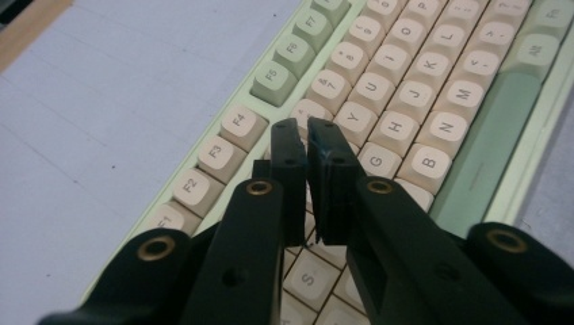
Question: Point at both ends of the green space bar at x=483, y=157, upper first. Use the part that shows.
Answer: x=521, y=73 and x=450, y=232

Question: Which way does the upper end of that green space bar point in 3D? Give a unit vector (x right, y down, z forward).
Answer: x=0.53, y=-0.82, z=0.24

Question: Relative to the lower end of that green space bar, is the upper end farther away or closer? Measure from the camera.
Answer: Farther away.

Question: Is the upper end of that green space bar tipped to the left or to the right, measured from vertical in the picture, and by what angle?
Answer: Right by 24°.

